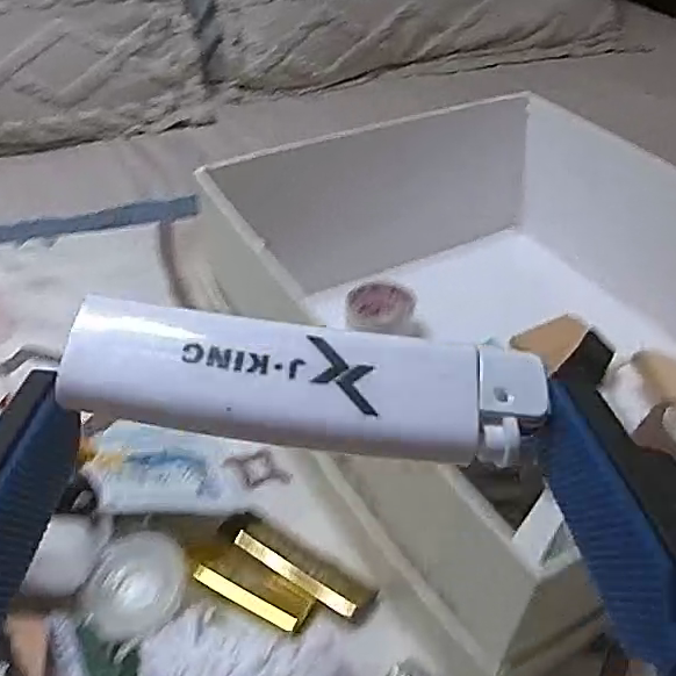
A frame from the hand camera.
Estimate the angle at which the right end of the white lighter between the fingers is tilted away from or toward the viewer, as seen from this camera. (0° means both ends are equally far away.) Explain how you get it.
Ends: right (546, 418); left (62, 344)
Axis, left to right (right, down, forward): x=0.99, y=0.15, z=0.07
Result: 2° away.
